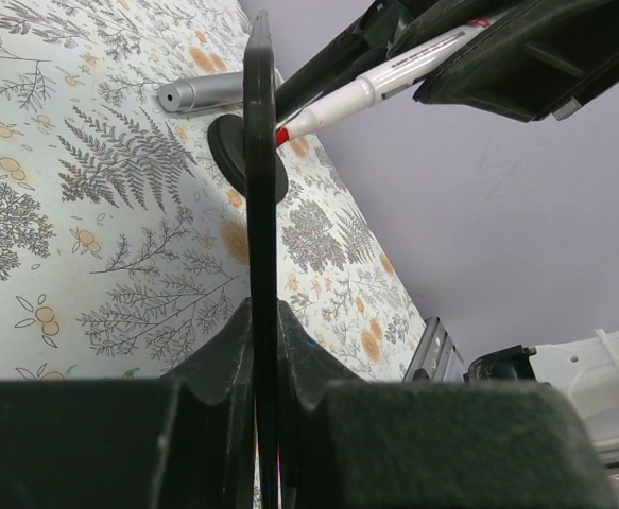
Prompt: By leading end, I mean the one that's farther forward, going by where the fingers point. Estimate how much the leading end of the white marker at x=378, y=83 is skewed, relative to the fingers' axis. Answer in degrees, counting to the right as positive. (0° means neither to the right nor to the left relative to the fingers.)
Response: 56

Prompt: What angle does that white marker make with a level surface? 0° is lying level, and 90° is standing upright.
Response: 47 degrees

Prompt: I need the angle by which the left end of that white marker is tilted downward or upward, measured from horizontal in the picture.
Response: 29 degrees downward

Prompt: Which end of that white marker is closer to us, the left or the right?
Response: the left end

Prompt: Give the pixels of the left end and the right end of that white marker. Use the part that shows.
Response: x=275, y=141 and x=506, y=12

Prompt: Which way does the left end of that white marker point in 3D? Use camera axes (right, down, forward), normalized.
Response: x=-0.80, y=0.52, z=-0.30

